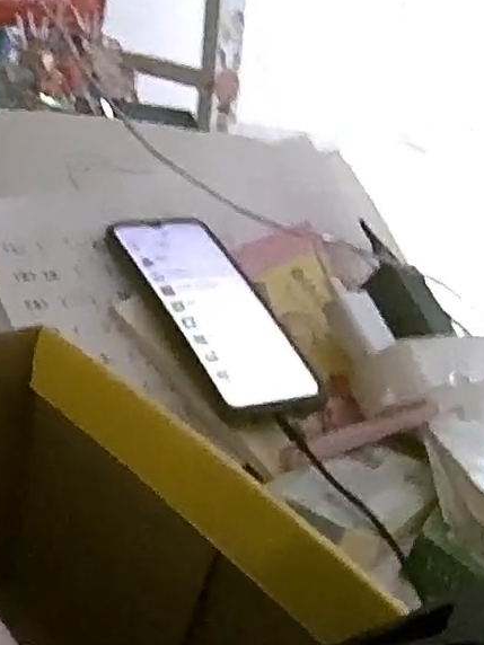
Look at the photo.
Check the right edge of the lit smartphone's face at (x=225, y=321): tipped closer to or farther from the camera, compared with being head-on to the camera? farther from the camera
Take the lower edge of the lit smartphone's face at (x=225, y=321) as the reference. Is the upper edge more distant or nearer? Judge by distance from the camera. more distant
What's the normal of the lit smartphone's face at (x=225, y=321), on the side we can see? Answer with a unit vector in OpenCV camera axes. x=0.35, y=-0.71, z=-0.61
